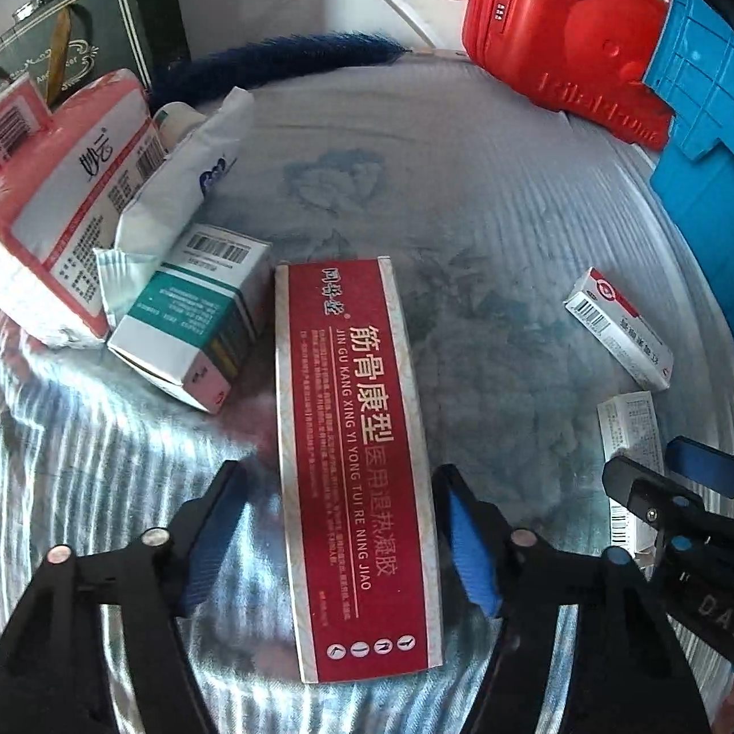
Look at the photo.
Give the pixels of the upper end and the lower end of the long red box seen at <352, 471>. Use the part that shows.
<330, 258> and <372, 680>
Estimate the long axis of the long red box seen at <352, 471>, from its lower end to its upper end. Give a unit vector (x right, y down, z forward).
x=-0.12, y=-0.92, z=0.37
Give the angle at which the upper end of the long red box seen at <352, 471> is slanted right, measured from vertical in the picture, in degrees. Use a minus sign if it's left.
-6
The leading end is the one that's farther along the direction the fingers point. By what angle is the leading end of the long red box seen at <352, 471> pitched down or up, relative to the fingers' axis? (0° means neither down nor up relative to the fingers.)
54° up.
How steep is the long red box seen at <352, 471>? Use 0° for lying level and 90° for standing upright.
0°.
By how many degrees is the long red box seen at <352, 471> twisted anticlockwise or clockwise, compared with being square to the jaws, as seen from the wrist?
6° anticlockwise.
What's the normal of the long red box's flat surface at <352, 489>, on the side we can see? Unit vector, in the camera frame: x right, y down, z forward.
x=0.09, y=-0.38, z=-0.92
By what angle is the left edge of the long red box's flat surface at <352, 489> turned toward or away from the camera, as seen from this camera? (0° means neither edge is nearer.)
3° toward.
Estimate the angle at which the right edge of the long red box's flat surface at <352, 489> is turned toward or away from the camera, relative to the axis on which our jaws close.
1° toward.
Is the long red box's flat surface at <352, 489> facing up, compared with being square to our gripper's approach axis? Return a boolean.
True
